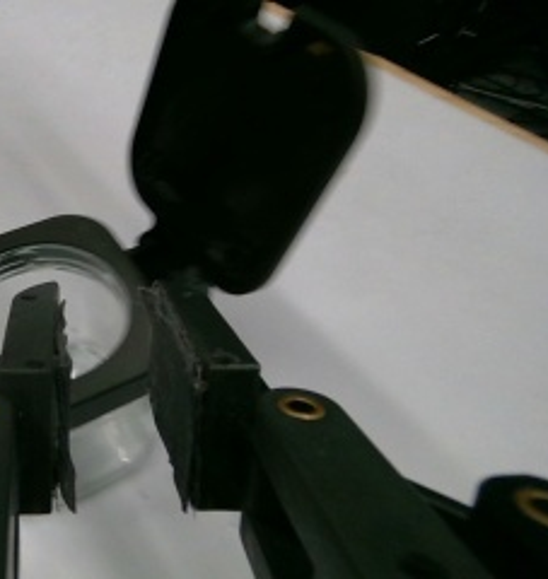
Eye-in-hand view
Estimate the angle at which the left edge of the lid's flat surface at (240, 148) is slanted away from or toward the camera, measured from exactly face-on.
41° away.
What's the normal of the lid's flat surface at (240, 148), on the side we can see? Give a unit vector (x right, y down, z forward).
[-0.61, 0.20, -0.76]
